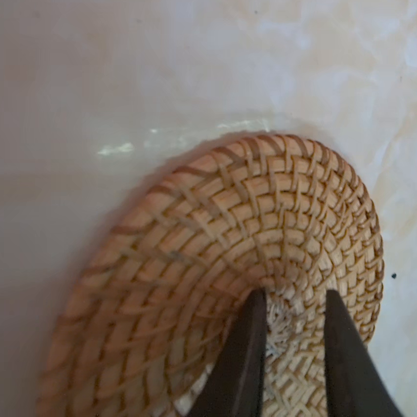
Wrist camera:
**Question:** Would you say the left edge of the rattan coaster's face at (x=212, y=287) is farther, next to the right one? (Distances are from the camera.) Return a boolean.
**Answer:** False

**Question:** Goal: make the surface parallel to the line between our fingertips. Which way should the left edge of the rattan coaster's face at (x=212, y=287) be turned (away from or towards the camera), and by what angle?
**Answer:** Turn it away from the camera by 36°.

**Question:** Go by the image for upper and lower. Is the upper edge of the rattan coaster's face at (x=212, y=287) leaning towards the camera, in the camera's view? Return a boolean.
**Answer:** True

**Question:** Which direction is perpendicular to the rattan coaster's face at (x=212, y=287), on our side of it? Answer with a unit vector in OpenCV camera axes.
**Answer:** x=0.36, y=0.28, z=-0.89

